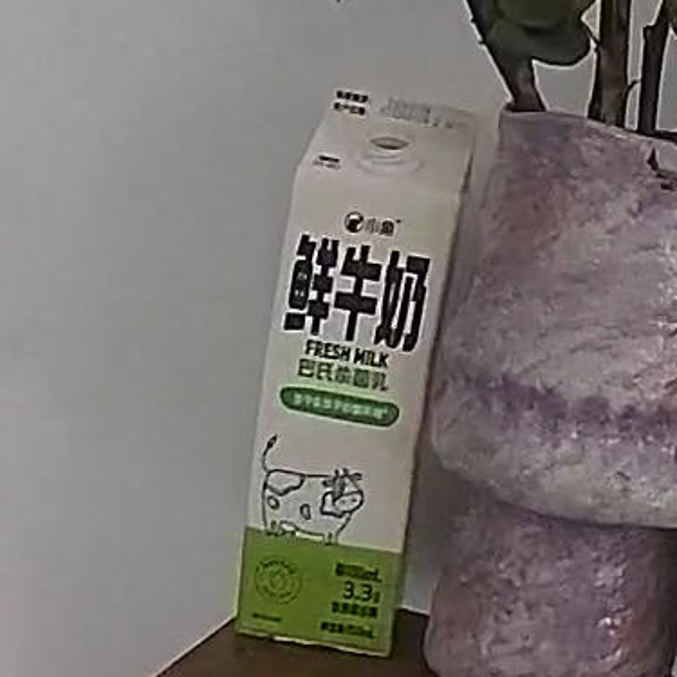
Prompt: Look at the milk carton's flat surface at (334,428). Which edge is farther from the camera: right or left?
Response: the left edge

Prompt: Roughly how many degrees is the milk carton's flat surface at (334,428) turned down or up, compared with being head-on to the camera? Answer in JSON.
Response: {"direction": "down", "degrees": 12}

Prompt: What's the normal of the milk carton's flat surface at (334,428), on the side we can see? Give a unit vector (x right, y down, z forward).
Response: [-0.16, 0.14, -0.98]

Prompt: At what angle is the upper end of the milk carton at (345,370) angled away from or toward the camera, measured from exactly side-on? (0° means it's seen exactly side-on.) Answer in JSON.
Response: {"direction": "toward", "degrees": 11}

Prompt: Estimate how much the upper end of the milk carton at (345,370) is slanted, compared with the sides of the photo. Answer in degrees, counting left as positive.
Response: -8

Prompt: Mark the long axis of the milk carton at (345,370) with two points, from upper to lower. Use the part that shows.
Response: (394,97) and (314,645)

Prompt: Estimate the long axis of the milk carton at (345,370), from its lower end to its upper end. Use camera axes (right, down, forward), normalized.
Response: [0.15, -0.98, -0.15]

